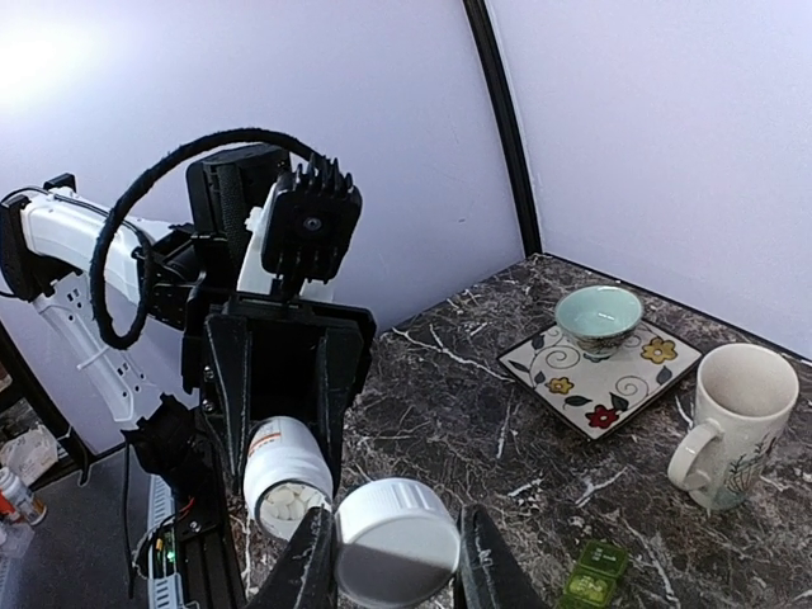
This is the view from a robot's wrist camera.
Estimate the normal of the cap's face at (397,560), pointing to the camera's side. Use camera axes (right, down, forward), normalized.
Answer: x=0.21, y=0.10, z=-0.97
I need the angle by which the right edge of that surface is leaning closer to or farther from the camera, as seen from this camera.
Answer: 14° farther
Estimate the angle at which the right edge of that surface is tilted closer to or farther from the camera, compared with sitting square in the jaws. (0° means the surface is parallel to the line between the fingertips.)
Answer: 11° farther
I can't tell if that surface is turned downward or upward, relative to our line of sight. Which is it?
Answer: down
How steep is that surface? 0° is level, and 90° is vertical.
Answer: 72°
